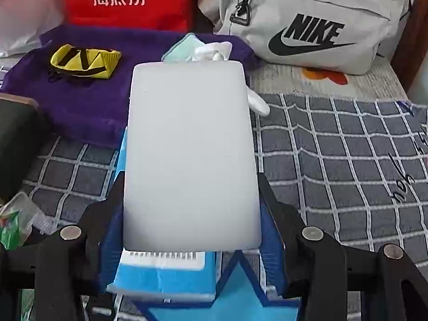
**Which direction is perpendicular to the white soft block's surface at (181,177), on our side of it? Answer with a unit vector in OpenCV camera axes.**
[0.04, -0.27, -0.96]

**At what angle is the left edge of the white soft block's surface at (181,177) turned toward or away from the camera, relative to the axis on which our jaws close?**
2 degrees away.

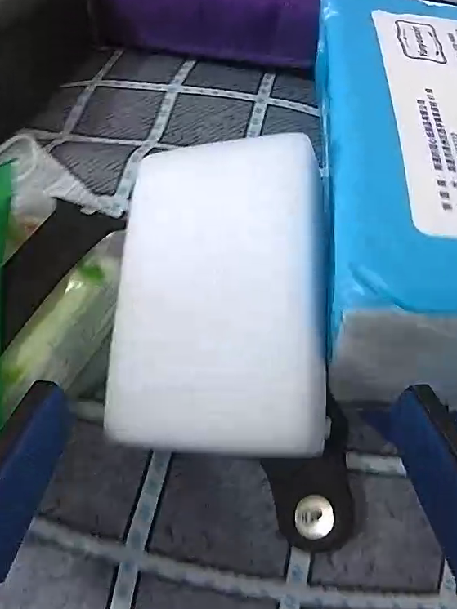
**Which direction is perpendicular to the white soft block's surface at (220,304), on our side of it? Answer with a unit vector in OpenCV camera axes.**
[-0.27, -0.30, -0.92]

